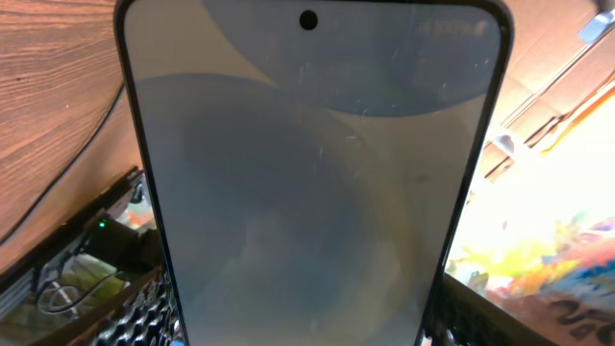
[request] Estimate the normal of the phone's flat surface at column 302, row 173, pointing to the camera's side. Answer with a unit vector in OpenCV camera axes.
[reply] x=-0.06, y=0.42, z=-0.91
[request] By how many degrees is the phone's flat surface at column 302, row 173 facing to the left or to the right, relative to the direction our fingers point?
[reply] To the left by 3°
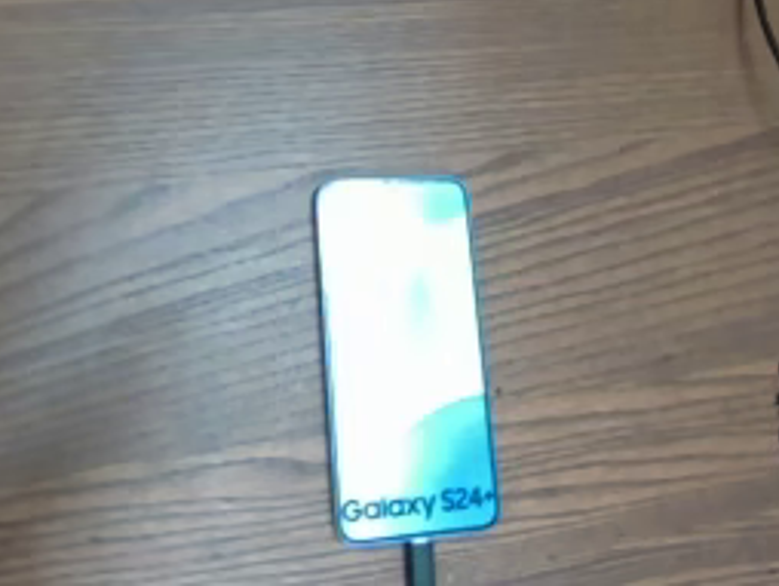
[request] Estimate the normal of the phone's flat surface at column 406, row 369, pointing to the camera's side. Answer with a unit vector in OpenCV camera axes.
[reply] x=0.28, y=-0.06, z=-0.96
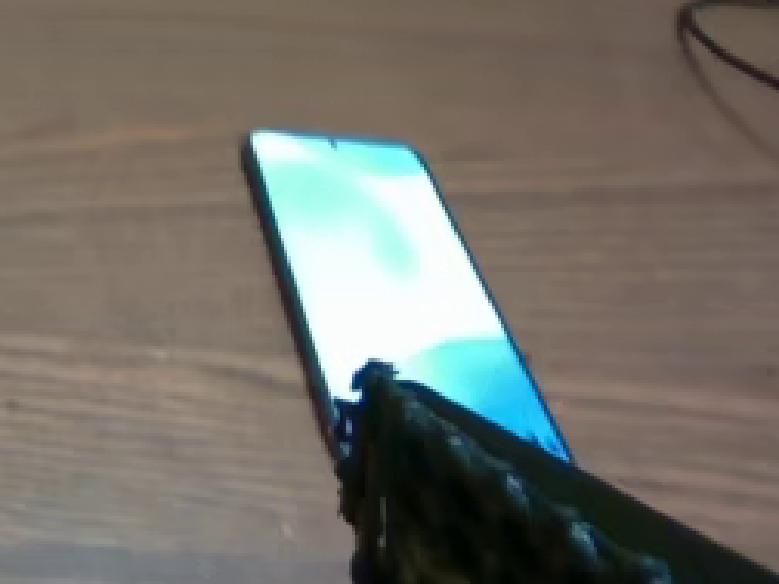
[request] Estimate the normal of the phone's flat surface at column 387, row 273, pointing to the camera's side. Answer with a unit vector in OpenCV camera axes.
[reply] x=0.37, y=-0.65, z=-0.66
